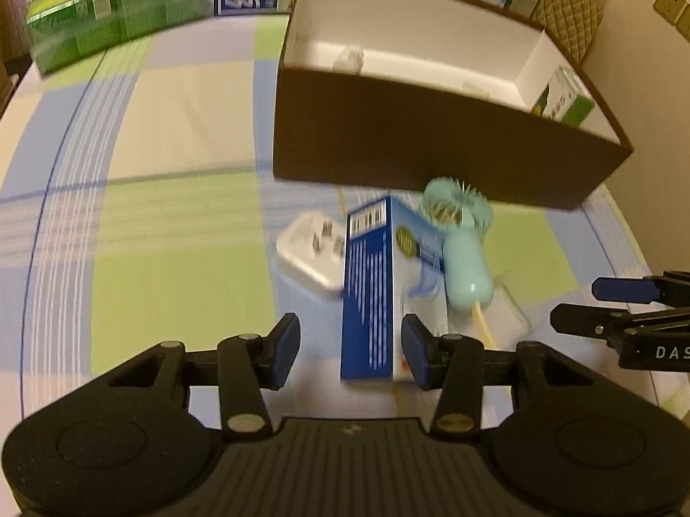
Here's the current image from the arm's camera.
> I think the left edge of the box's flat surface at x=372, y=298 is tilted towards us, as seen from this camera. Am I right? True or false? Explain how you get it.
Normal (right, down, forward): (-0.70, -0.34, -0.63)
Result: false
